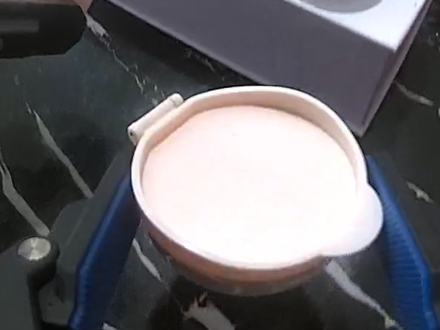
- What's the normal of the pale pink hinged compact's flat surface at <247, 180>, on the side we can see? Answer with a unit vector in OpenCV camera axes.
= [-0.02, -0.59, -0.81]
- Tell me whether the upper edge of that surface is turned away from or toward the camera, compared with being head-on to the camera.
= away
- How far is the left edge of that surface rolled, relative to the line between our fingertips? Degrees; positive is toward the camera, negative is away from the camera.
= 2
